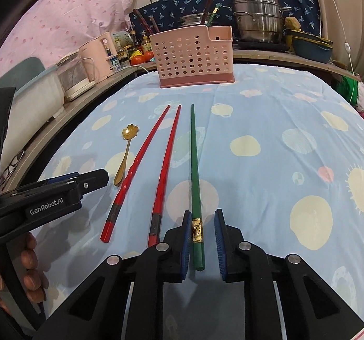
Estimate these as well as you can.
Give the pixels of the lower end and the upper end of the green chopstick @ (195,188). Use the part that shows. (199,271) and (192,104)
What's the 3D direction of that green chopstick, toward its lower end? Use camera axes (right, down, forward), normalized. x=-0.02, y=0.73, z=-0.68
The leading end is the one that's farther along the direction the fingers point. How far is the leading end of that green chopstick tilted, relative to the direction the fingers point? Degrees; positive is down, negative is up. -34
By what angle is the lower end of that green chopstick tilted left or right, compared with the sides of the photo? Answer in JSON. {"direction": "right", "degrees": 2}
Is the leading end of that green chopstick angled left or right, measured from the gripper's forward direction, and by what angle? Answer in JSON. {"direction": "left", "degrees": 5}
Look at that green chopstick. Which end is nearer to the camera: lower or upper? lower
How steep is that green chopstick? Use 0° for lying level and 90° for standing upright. 1 deg
